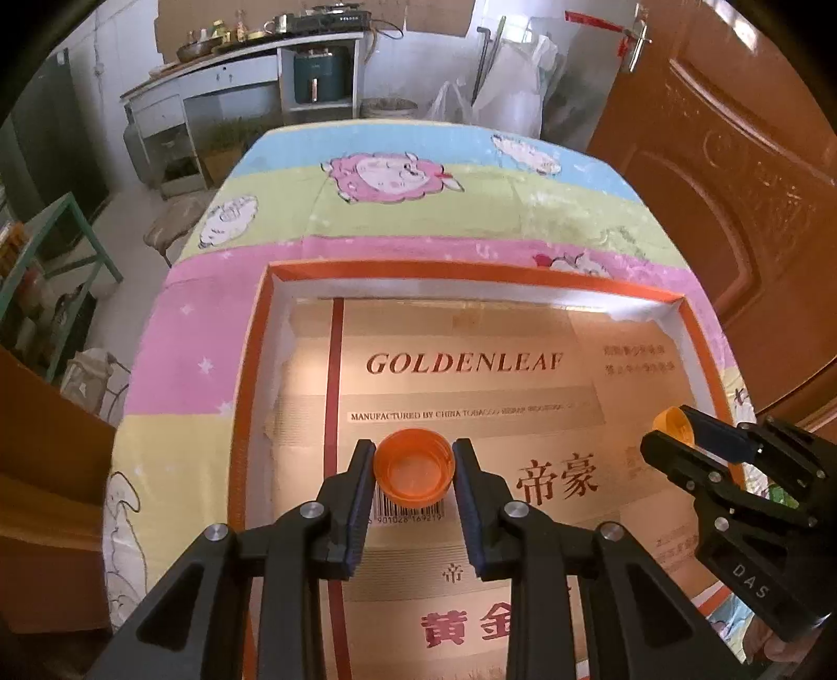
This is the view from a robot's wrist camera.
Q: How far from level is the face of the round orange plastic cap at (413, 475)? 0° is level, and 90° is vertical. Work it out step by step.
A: Normal (right, down, forward): [0.02, -0.37, -0.93]
Up: [0.10, -0.54, -0.84]
Result: 12 deg
